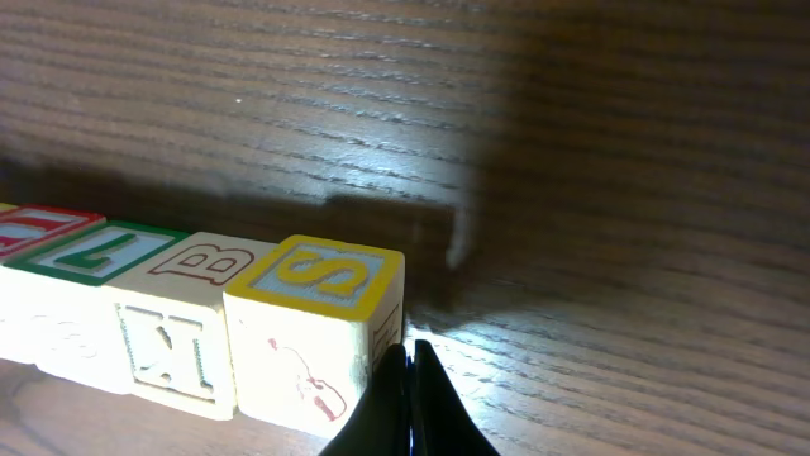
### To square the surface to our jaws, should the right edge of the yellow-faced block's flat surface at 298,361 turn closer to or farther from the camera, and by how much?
Turn it 14 degrees farther from the camera

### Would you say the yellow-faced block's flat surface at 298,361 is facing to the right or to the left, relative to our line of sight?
Left

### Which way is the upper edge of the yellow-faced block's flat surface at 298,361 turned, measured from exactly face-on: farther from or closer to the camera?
Closer

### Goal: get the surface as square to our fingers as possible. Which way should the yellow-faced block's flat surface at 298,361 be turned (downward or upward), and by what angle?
Turn it 3 degrees down

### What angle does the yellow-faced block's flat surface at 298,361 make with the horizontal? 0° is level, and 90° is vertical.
0 degrees

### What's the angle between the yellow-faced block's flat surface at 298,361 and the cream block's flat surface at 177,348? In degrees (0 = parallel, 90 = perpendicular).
1 degree

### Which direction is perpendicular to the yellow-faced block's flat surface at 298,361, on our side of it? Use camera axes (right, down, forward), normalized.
x=-0.24, y=0.36, z=-0.90

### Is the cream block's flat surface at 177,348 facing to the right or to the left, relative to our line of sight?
Left

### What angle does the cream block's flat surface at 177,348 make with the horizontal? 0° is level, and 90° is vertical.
2 degrees

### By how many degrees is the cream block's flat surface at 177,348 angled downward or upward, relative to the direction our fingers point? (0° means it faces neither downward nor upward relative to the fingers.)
4 degrees up

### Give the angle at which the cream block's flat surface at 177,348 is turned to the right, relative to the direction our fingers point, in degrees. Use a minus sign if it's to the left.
-14

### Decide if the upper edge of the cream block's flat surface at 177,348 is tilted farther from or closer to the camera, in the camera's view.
Closer

